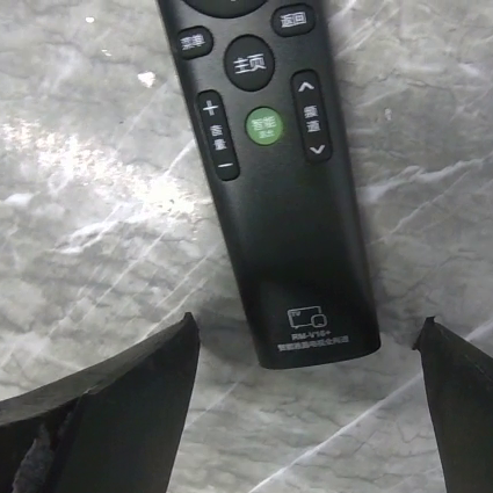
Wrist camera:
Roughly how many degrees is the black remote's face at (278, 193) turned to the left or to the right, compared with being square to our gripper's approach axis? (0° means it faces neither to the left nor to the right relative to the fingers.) left by 2°
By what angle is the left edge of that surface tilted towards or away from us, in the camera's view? away by 8°
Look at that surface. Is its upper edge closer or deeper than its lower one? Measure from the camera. closer
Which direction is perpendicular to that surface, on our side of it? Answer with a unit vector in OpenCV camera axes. x=-0.20, y=0.34, z=-0.92
